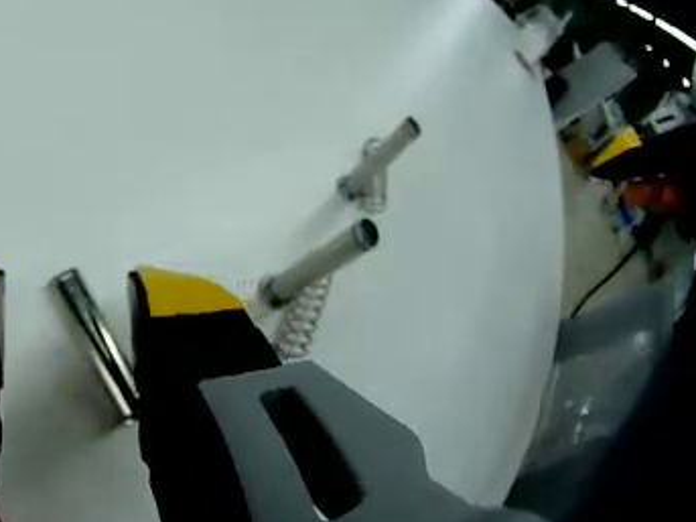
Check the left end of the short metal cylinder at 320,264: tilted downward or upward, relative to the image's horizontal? Down.
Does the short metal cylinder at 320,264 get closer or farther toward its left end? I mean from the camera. Farther.
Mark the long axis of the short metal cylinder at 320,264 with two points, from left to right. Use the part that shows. 261,298 and 376,226
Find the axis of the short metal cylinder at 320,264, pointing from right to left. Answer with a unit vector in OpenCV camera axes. x=-0.68, y=0.38, z=0.63
